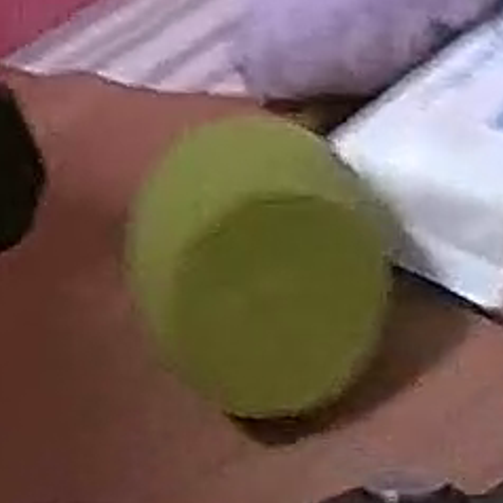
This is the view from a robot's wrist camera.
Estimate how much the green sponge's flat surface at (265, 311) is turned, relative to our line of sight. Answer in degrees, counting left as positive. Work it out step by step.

Normal (right, down, forward): (0.24, 0.31, -0.92)
Result: -15

